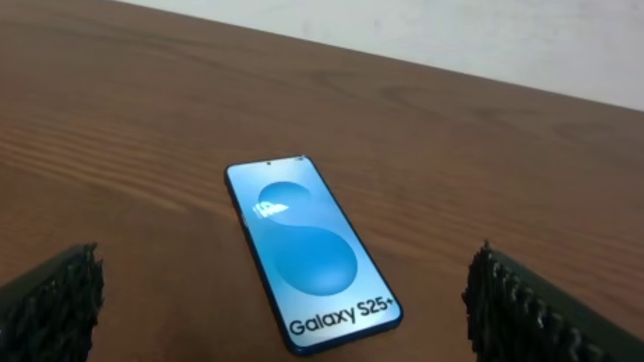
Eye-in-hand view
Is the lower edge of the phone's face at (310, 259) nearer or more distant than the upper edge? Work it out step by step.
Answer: Normal (right, down, forward): [0.18, -0.74, -0.65]
Result: nearer
